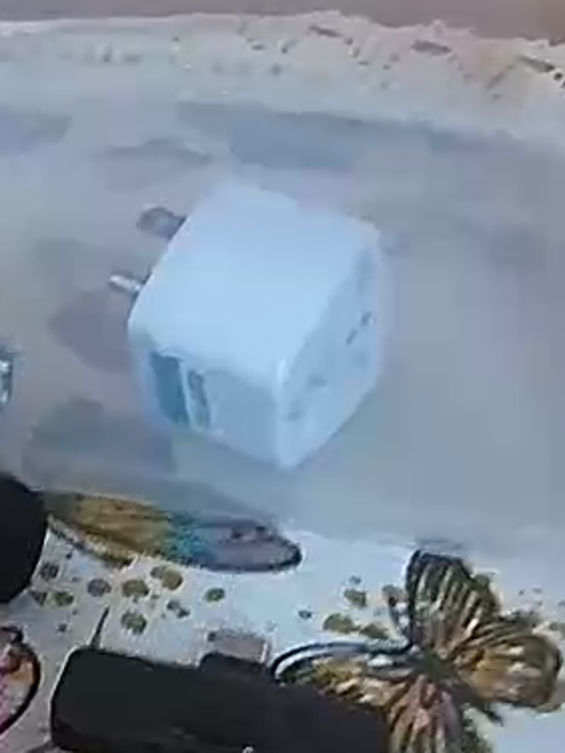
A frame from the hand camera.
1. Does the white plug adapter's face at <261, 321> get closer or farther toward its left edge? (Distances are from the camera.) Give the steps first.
Normal (right, down, forward): x=-0.13, y=0.56, z=-0.82
Result: Farther.
